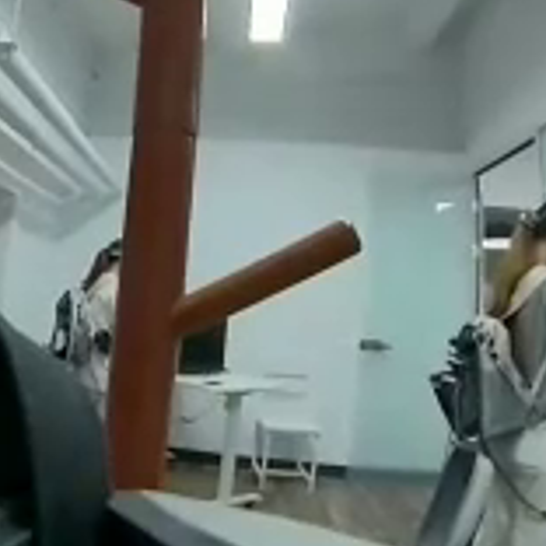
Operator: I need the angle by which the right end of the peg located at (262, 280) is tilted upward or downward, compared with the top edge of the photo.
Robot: 27 degrees up
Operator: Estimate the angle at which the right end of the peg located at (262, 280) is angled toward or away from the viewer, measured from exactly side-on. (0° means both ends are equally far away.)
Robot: 2 degrees toward
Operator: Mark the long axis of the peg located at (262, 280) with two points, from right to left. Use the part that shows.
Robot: (356, 231) and (170, 325)
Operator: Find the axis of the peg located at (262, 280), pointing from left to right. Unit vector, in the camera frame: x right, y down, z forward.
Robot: [0.89, -0.46, -0.01]
